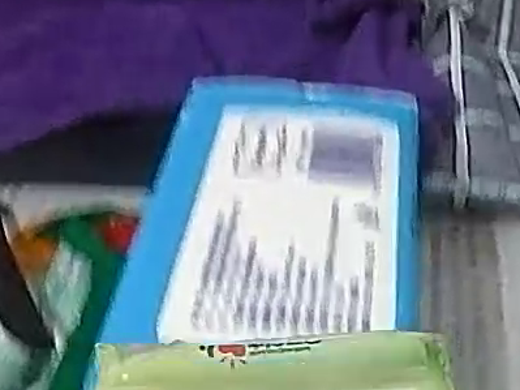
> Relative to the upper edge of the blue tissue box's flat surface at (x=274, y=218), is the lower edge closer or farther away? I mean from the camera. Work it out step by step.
Normal (right, down, forward): x=-0.02, y=-0.78, z=-0.63
Result: closer
